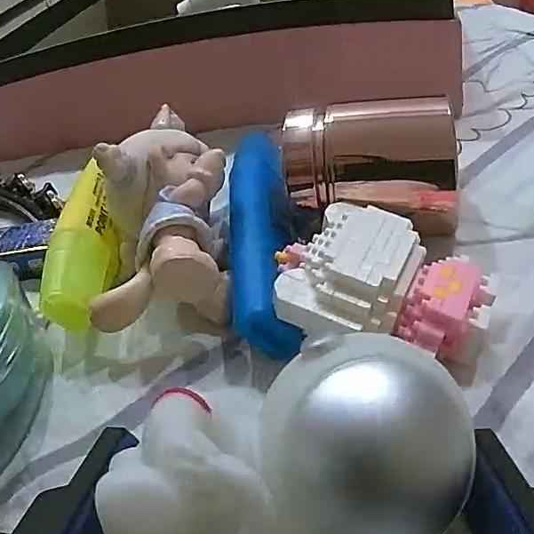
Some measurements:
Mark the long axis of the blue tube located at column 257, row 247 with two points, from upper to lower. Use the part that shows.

column 258, row 131 and column 257, row 362

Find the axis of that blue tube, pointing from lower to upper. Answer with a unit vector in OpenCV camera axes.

[-0.01, -0.73, 0.68]

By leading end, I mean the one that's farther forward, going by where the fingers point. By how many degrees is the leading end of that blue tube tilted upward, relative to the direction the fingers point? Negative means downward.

36

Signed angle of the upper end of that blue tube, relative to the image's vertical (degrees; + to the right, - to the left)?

0

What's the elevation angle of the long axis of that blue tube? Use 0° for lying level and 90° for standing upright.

7 degrees

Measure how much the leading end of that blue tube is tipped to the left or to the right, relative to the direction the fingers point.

to the left by 3 degrees

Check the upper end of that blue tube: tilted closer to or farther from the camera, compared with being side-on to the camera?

farther from the camera

